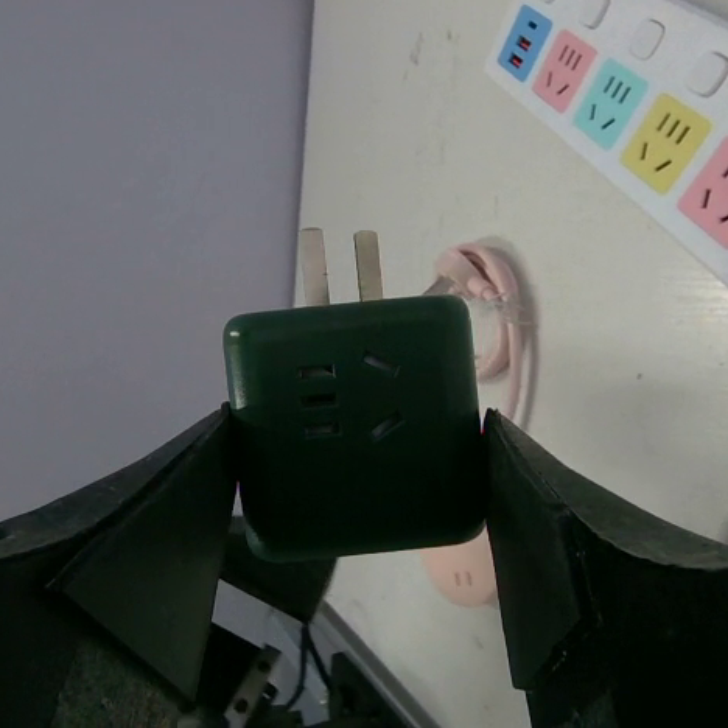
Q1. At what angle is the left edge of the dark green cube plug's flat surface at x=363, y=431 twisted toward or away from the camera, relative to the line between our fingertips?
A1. 2 degrees toward

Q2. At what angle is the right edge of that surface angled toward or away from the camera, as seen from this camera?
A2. 1 degree toward

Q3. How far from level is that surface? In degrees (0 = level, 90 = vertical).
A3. 62 degrees

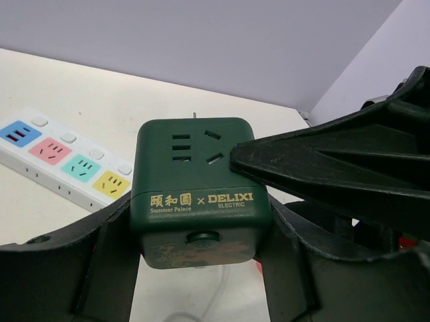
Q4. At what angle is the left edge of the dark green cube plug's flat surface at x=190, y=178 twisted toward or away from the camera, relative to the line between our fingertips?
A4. 3 degrees toward

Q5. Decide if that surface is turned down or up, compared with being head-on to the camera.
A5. up

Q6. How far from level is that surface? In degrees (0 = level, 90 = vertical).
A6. 25 degrees

